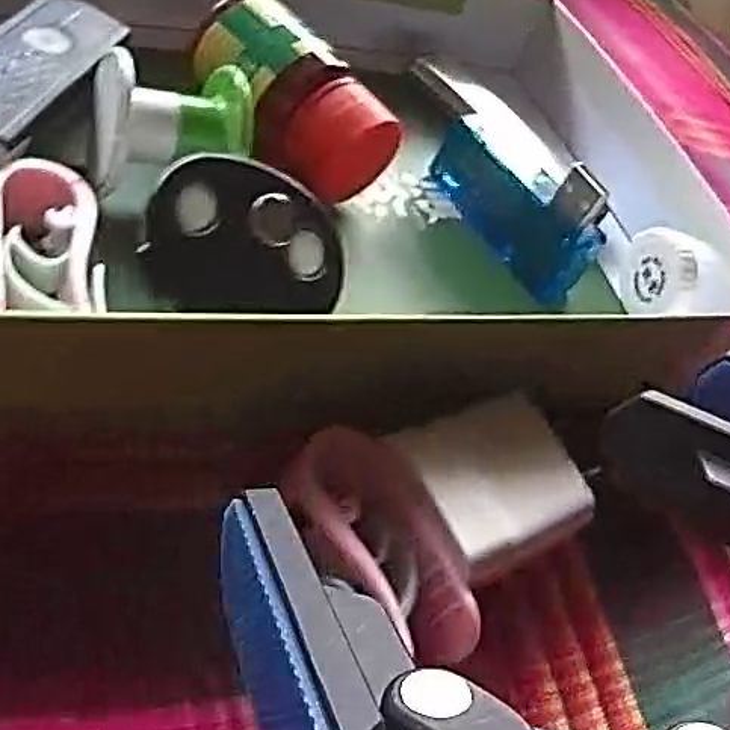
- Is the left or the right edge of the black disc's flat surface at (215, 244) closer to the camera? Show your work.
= Normal (right, down, forward): (0.48, -0.20, -0.85)
Result: left
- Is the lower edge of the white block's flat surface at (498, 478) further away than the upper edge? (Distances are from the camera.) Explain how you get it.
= Normal (right, down, forward): (0.43, -0.62, -0.65)
Result: no
